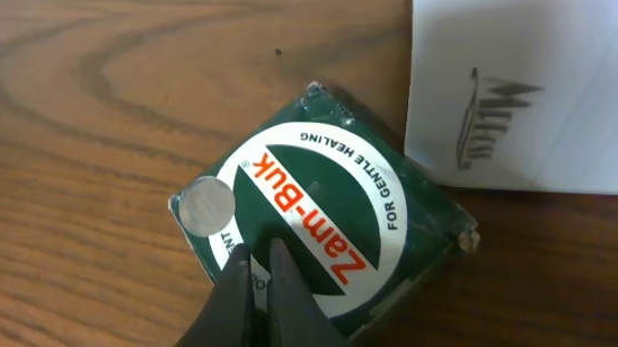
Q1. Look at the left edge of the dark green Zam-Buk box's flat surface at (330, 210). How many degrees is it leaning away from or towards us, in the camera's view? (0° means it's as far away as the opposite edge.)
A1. away by 7 deg

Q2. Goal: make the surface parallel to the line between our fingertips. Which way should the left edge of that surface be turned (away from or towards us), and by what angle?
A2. turn it towards us by 18 deg

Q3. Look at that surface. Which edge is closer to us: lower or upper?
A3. lower

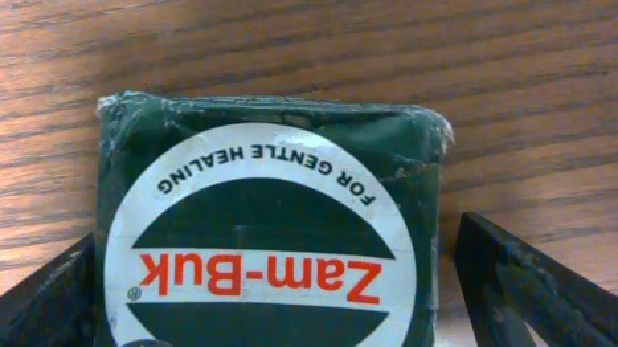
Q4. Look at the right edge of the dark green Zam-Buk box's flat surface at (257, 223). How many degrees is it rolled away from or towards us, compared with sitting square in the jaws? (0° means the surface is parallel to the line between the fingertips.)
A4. towards by 2 deg

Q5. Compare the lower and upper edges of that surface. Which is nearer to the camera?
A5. upper

